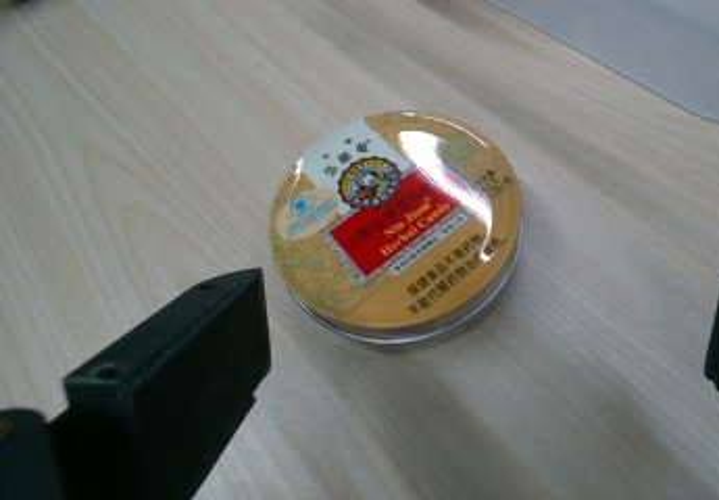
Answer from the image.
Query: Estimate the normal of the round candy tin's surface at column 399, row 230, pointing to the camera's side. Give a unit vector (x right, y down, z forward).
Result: (-0.24, -0.45, -0.86)
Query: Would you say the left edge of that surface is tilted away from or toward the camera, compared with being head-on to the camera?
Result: away from the camera
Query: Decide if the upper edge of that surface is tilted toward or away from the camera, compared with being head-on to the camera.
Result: away from the camera
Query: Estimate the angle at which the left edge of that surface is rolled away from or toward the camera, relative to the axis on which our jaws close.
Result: away from the camera by 5 degrees
